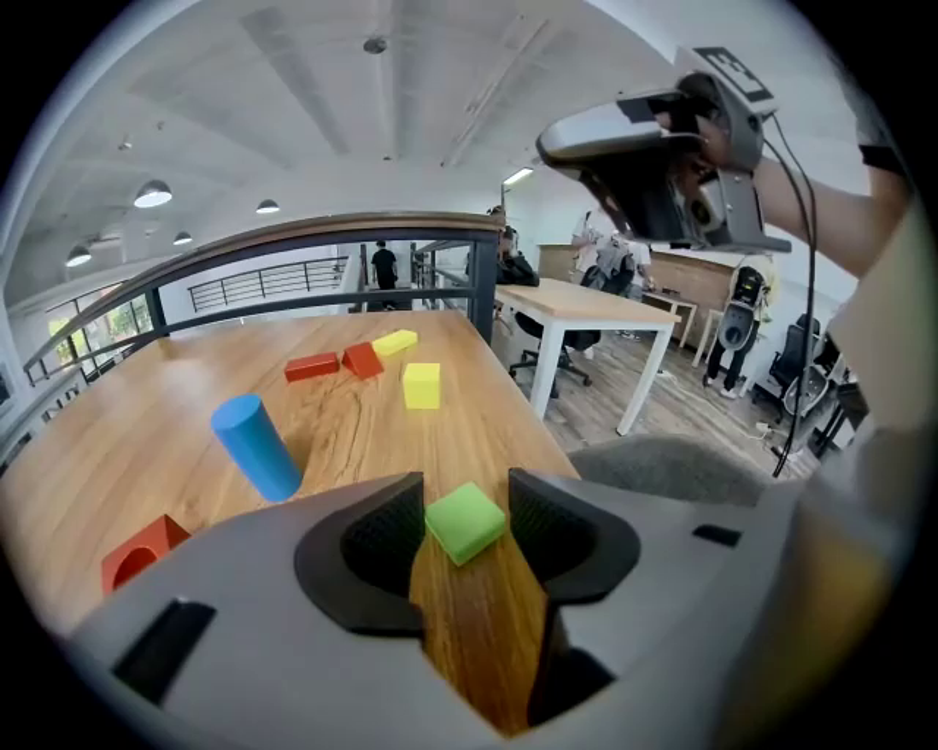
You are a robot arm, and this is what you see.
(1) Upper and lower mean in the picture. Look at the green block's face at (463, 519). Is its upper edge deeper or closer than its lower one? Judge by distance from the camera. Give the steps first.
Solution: Normal (right, down, forward): [0.03, -0.85, -0.53]
Result: Deeper.
